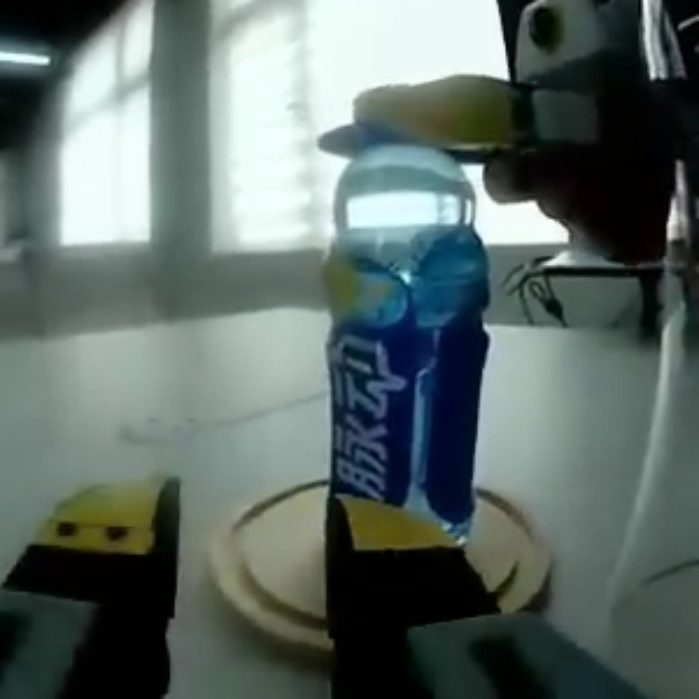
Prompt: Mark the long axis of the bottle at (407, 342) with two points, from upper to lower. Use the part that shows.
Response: (397, 144) and (401, 539)

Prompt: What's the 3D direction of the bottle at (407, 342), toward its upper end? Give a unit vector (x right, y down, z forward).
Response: (-0.03, -0.98, -0.20)

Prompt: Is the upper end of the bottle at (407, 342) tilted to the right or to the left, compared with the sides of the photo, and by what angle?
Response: Left by 1 degree.

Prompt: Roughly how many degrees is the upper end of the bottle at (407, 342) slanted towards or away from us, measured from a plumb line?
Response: Towards by 1 degree.

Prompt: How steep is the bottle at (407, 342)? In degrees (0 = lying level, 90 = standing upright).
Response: 89 degrees.

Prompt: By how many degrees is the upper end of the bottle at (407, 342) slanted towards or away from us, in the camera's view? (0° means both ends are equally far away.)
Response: Towards by 13 degrees.

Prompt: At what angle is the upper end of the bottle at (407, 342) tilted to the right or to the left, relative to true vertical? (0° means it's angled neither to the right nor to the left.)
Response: Left by 1 degree.

